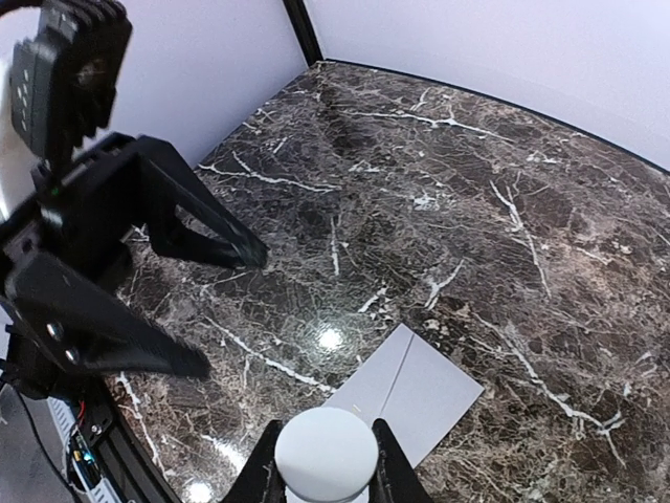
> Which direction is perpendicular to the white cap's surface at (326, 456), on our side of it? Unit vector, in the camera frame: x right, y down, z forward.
x=-0.06, y=-0.68, z=-0.73
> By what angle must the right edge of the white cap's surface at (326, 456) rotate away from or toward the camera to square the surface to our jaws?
turn it away from the camera by 4 degrees
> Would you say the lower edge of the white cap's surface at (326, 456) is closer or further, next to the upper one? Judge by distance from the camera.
closer
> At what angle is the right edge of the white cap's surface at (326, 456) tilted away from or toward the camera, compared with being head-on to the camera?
toward the camera by 5 degrees
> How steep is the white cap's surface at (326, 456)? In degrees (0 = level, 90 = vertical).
15 degrees
